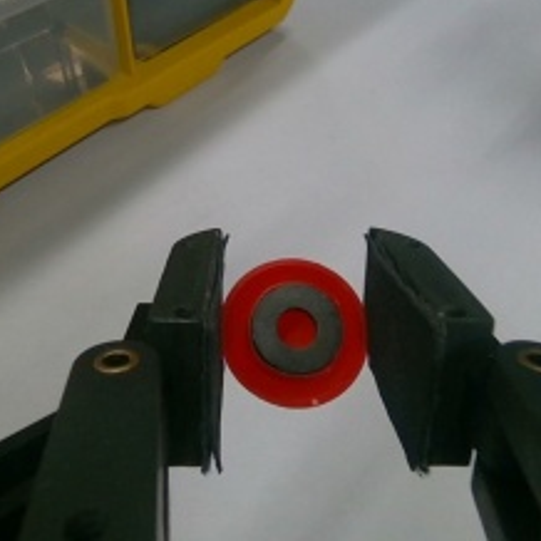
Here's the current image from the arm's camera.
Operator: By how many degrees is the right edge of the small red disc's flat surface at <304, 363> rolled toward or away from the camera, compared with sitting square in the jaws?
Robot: 2 deg toward the camera
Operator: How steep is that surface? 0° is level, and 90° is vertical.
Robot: 30 deg
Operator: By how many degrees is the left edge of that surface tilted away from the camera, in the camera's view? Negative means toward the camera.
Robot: -5
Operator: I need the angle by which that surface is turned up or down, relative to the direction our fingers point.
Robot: 24 deg up
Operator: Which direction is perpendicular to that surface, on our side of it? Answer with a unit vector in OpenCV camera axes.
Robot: (0.02, -0.07, -1.00)
